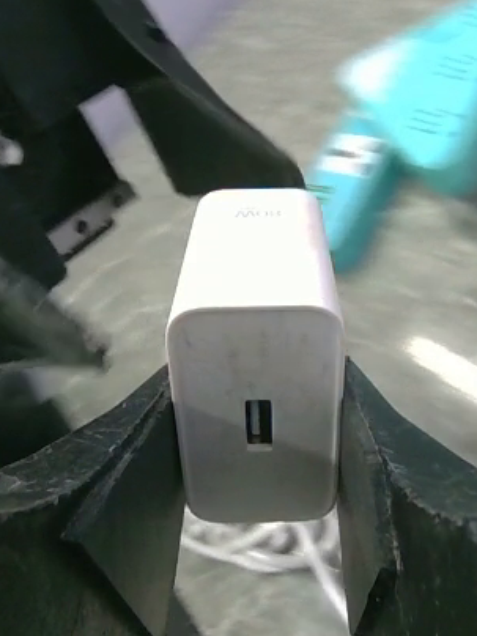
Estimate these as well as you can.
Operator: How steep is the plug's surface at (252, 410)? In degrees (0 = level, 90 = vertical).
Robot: 67 deg.
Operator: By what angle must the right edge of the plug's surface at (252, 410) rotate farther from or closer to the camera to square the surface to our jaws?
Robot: Turn it 3 deg closer to the camera.
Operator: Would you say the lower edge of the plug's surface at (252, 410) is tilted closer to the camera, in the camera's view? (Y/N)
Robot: N
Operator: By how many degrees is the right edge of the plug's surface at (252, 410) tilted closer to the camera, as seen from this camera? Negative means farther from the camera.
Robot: 1
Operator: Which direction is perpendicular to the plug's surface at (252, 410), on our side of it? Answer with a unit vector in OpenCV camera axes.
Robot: (-0.03, 0.49, -0.87)
